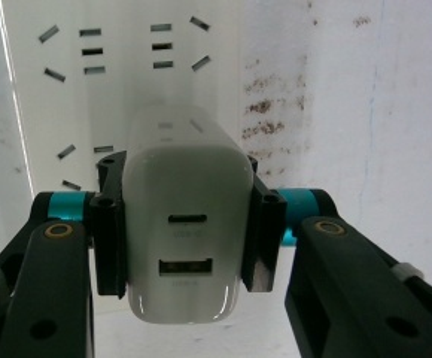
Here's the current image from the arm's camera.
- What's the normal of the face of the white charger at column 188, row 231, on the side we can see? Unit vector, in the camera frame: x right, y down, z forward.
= [0.25, 0.34, -0.90]
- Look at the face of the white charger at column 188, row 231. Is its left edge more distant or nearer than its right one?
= nearer
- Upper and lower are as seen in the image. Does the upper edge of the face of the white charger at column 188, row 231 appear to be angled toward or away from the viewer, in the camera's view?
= toward
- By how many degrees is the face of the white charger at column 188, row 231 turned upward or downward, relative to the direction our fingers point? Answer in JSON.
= {"direction": "down", "degrees": 2}
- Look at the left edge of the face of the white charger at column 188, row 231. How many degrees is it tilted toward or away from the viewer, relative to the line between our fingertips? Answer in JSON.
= {"direction": "toward", "degrees": 3}
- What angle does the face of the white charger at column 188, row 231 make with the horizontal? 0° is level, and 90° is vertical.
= 5°
